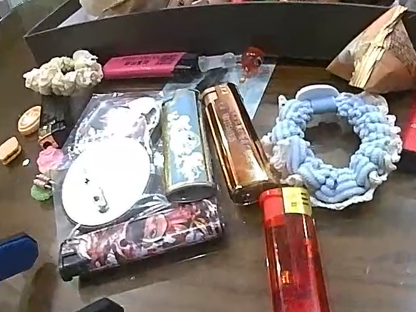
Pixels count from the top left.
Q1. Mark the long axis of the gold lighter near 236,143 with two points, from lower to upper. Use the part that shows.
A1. 256,202 and 217,84

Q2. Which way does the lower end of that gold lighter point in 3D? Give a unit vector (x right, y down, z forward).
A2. x=0.18, y=0.69, z=-0.70

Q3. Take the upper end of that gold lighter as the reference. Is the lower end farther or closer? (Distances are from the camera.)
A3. Closer

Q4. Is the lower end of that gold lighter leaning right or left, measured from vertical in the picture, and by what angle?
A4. 18 deg right

